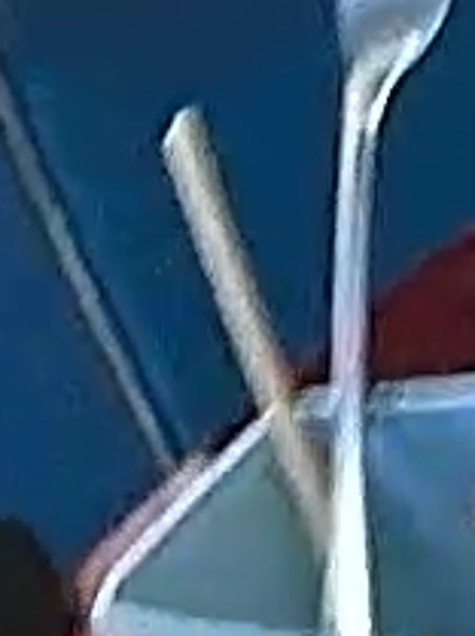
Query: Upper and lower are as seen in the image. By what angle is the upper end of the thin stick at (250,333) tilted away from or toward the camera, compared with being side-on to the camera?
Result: 7° away
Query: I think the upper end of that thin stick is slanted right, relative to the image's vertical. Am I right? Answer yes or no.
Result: No
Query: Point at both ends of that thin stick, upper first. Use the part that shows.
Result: (173,112) and (335,551)
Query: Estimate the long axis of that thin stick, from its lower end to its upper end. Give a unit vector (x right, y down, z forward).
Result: [-0.35, -0.93, 0.13]
